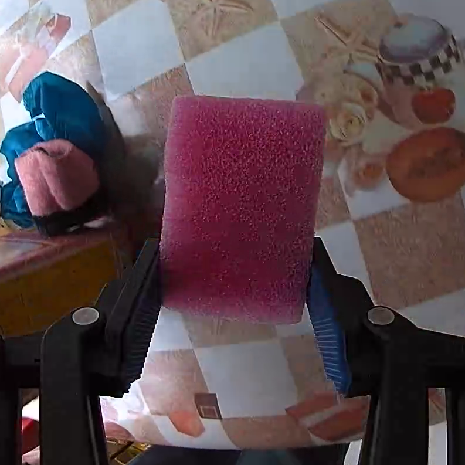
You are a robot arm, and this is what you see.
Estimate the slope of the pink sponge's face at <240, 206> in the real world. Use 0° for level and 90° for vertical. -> 13°
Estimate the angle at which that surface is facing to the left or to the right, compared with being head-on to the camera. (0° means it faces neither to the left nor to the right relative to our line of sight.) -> to the left by 5°
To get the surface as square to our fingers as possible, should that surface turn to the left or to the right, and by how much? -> turn it to the right by 6°
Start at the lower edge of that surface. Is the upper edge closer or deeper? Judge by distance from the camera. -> closer
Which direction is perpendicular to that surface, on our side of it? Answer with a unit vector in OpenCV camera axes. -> [-0.11, 0.22, -0.97]
